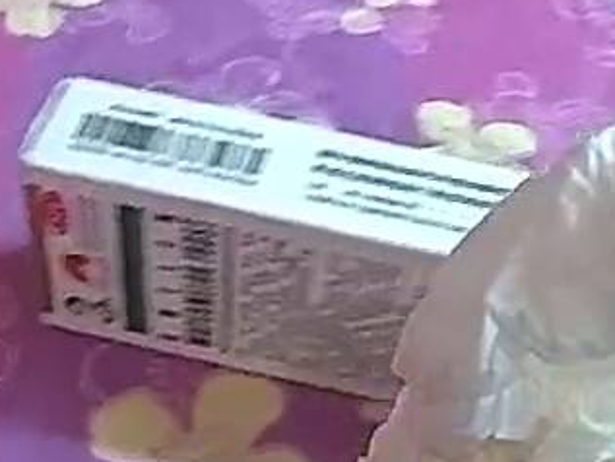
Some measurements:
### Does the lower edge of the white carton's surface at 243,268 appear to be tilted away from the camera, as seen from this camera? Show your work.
Normal (right, down, forward): [-0.23, 0.70, -0.68]
Result: yes

